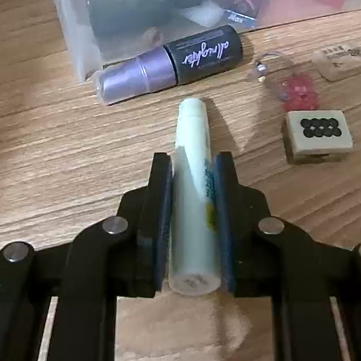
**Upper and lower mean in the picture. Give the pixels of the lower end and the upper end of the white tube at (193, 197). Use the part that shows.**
(194, 295) and (192, 98)

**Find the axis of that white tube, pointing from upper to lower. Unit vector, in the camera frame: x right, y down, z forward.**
(-0.02, 0.75, -0.66)

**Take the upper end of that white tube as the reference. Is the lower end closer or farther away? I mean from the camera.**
closer

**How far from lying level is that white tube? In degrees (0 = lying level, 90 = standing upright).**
17 degrees

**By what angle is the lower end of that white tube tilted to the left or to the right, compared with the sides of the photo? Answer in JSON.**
{"direction": "right", "degrees": 1}

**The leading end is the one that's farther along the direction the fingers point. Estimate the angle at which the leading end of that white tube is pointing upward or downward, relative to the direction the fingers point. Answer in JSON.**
{"direction": "up", "degrees": 16}

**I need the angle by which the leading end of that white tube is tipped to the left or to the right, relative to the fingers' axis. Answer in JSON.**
{"direction": "none", "degrees": 0}

